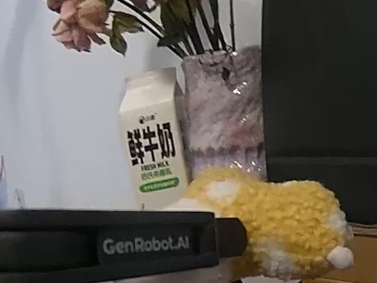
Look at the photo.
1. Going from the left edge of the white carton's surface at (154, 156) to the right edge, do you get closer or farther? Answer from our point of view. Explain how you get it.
Normal (right, down, forward): x=-0.20, y=0.11, z=-0.97
Result: Closer
